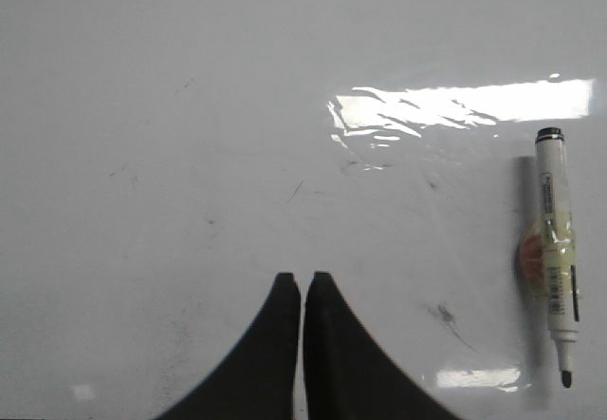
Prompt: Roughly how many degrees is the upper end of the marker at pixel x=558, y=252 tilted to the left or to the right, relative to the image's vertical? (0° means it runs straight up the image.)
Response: left by 4°

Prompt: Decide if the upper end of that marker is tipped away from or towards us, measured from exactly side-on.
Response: away

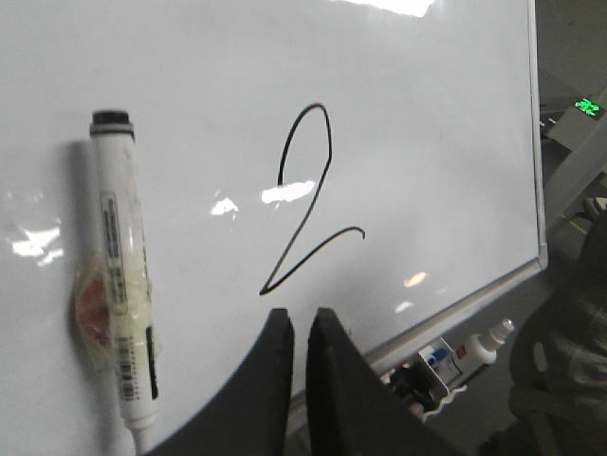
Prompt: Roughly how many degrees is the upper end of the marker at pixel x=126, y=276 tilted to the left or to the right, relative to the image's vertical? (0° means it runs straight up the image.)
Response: left by 6°

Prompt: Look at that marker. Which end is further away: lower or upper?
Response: lower

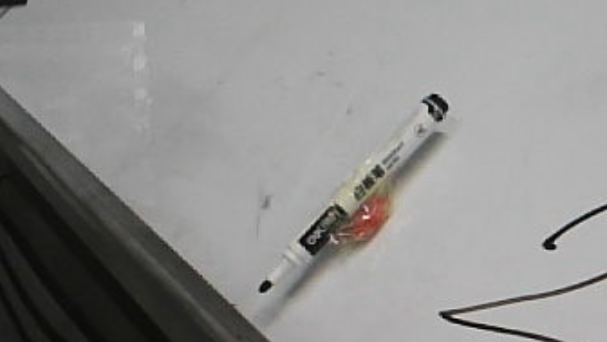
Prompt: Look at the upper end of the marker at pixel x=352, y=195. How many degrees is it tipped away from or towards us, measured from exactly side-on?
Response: away by 7°

